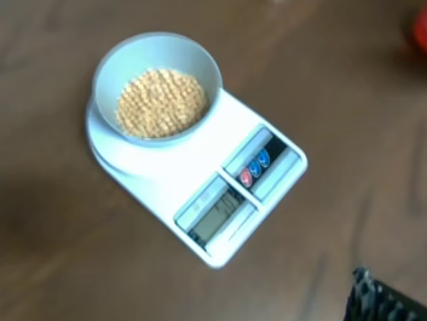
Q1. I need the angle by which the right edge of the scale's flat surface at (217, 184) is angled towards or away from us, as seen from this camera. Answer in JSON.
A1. {"direction": "away", "degrees": 9}

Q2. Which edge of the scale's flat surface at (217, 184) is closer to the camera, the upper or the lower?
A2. Lower

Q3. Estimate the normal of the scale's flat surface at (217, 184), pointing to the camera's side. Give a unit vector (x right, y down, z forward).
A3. [0.14, -0.32, -0.94]

